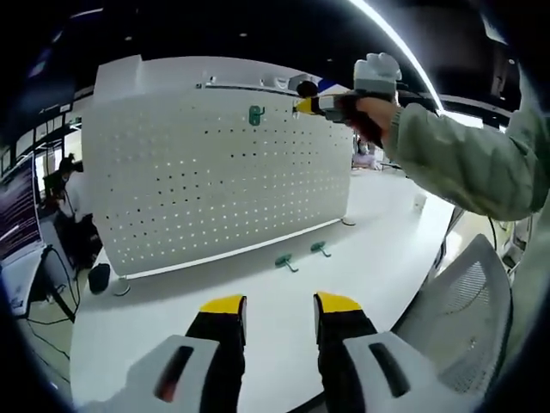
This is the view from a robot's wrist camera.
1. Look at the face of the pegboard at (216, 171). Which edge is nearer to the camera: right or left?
The left edge.
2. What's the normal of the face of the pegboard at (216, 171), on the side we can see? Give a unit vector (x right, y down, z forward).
[0.51, 0.30, -0.80]
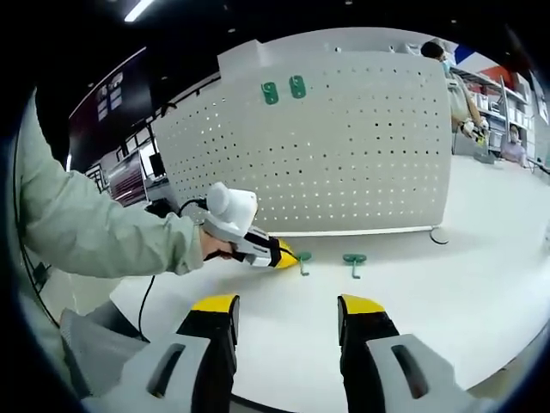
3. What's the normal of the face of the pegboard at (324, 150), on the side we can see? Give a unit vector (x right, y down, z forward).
[-0.31, 0.47, -0.83]
